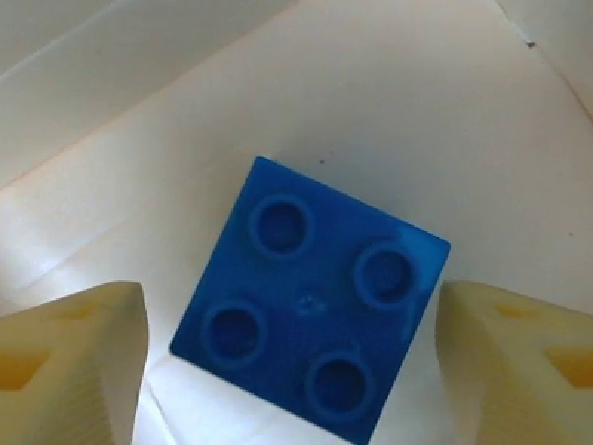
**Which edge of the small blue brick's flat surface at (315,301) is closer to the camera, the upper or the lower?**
the upper edge

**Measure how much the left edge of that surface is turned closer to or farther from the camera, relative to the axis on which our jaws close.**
farther from the camera by 1 degree

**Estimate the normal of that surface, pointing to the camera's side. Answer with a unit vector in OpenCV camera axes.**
[0.00, 0.07, -1.00]

